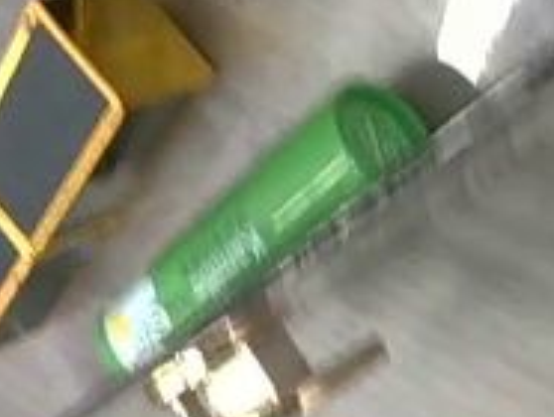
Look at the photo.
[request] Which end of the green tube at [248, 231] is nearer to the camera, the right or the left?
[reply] Right.
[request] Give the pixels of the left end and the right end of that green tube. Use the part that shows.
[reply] [99, 357] and [405, 99]
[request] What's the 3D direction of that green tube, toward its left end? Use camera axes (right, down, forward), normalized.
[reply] [-0.63, 0.53, 0.57]
